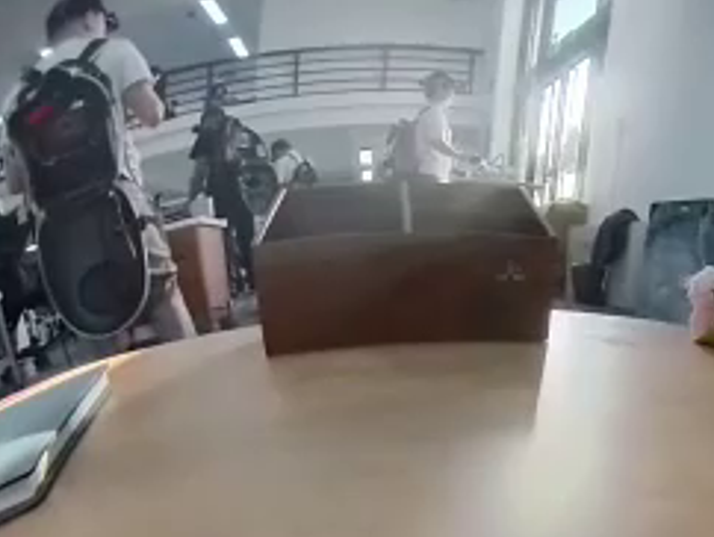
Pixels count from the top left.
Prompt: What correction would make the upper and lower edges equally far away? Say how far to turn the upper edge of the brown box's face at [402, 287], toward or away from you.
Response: turn it 3 degrees away from me

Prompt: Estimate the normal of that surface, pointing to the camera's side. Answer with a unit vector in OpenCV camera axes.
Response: x=-0.06, y=0.01, z=-1.00

